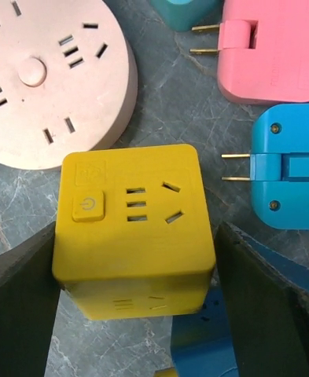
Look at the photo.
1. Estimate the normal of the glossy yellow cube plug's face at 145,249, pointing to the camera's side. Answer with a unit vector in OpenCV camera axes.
x=-0.04, y=-0.45, z=-0.89
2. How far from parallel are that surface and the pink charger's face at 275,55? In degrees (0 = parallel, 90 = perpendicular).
30 deg
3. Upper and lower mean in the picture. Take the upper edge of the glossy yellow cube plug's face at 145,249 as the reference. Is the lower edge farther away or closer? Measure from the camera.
closer
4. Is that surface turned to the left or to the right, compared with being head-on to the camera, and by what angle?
4 deg to the left
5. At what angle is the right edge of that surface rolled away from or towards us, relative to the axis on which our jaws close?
4 deg towards us
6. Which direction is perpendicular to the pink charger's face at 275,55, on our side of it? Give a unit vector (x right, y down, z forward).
x=-0.09, y=0.05, z=-0.99
